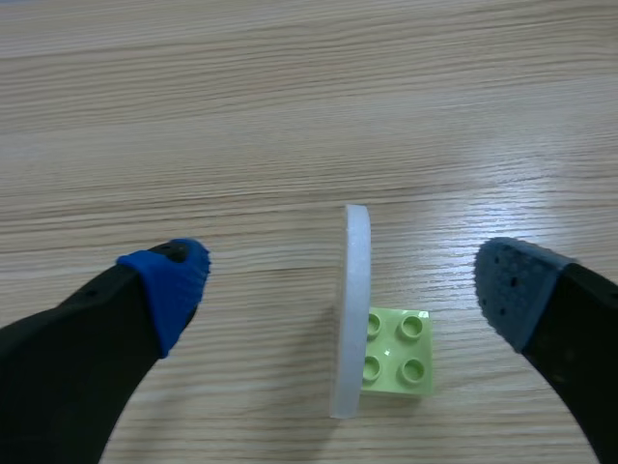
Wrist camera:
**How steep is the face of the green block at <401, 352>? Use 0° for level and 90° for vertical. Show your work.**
Normal (right, down, forward): x=-0.12, y=-0.43, z=-0.89
Up: x=-0.12, y=-0.42, z=-0.90
Result: 0°

